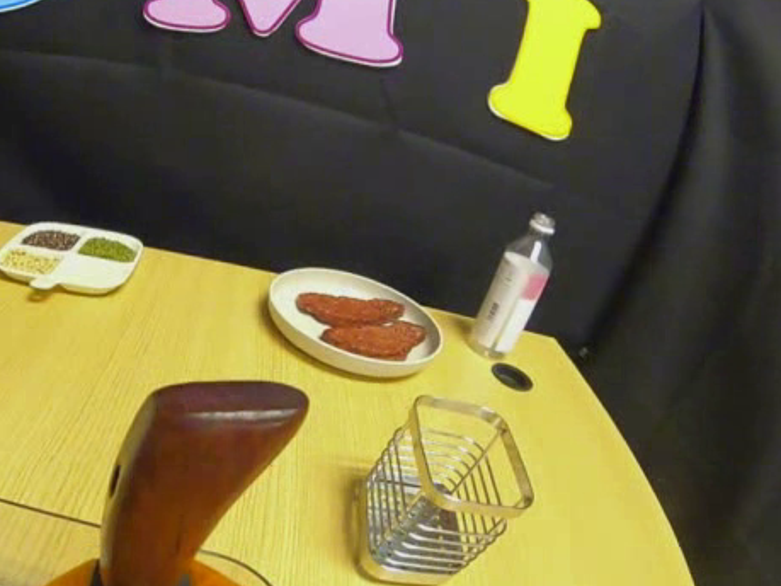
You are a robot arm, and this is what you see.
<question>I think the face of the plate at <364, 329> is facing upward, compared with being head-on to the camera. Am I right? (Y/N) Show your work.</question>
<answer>Normal (right, down, forward): (0.28, -0.87, -0.40)
Result: Y</answer>
